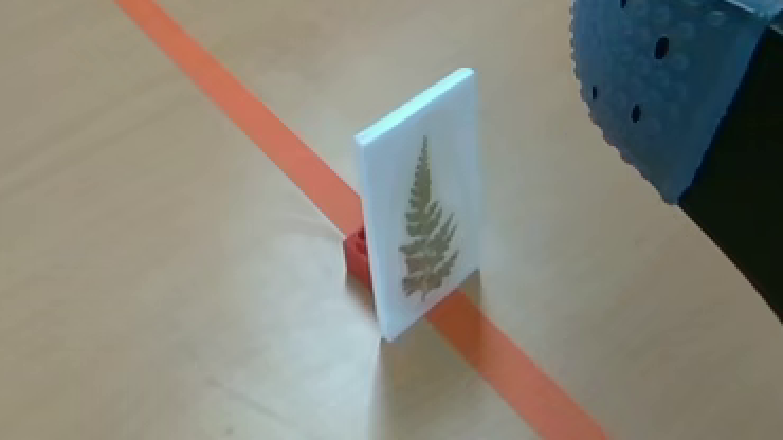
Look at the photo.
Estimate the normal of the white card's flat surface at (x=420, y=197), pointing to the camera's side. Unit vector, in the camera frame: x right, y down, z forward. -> [0.74, 0.46, -0.49]
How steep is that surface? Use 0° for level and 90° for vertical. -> 82°
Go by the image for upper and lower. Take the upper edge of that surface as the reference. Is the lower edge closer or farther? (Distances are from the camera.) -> farther
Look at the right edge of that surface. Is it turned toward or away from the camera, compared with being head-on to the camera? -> away from the camera
